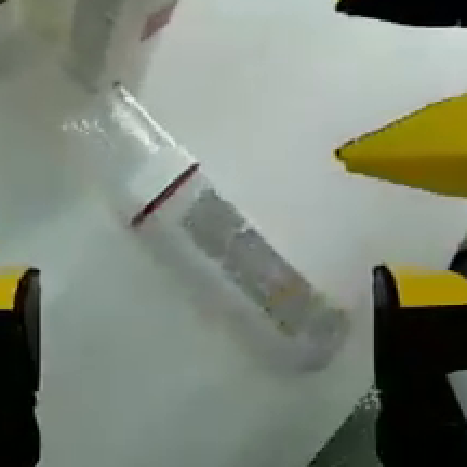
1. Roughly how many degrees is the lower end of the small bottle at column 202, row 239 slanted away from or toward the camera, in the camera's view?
4° away
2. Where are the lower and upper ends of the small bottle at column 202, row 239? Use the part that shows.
column 321, row 367 and column 91, row 103
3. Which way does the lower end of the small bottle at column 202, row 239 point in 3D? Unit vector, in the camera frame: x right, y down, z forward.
(0.65, 0.75, 0.10)
